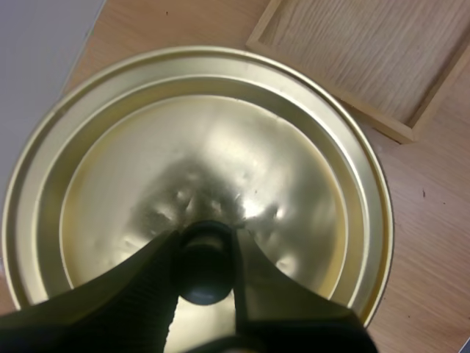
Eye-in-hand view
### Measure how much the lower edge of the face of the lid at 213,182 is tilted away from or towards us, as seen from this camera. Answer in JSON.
{"direction": "away", "degrees": 6}

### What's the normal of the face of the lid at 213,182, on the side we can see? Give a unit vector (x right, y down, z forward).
[0.00, 0.09, -1.00]

